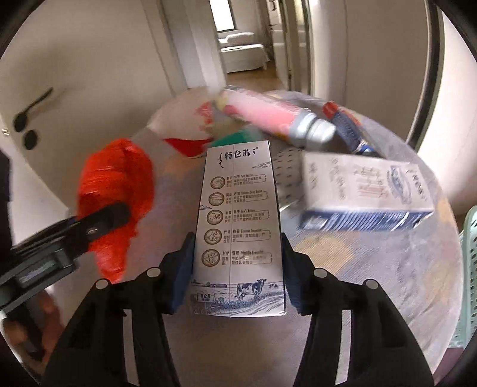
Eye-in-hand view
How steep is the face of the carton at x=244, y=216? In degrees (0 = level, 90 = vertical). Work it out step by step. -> Normal (right, down, forward): x=-0.17, y=-0.57, z=-0.81
Up: x=-0.18, y=-0.58, z=-0.79
Result: 1°
